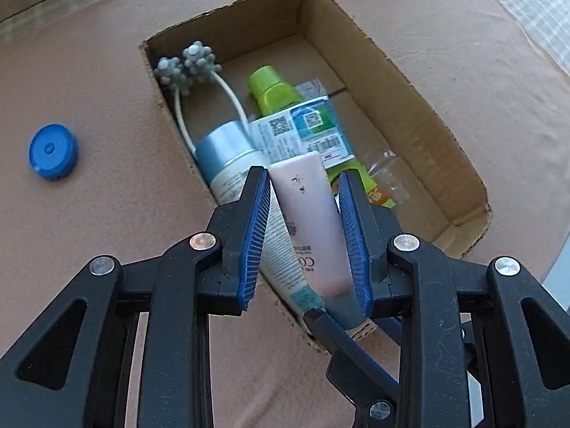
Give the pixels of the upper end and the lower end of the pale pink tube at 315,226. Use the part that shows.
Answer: 294,157 and 336,295
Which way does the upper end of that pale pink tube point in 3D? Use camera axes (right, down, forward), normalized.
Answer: [-0.27, -0.96, 0.00]
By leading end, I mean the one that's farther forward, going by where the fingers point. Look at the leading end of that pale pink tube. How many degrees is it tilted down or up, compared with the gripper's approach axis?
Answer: 54 degrees up.
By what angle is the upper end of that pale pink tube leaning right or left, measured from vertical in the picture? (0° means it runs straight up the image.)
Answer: 17 degrees left.
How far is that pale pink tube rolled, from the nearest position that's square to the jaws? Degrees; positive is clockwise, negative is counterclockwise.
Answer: -20
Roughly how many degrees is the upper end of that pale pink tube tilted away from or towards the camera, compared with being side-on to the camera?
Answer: 3 degrees towards.
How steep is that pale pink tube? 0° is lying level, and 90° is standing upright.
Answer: 10 degrees.
